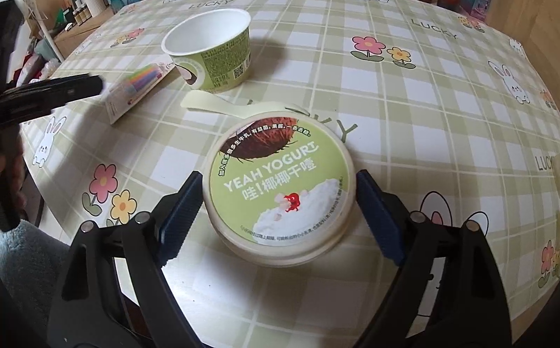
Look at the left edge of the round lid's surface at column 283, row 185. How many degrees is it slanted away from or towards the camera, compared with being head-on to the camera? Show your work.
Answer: Normal (right, down, forward): (-0.05, -0.38, -0.93)
Result: 2° away
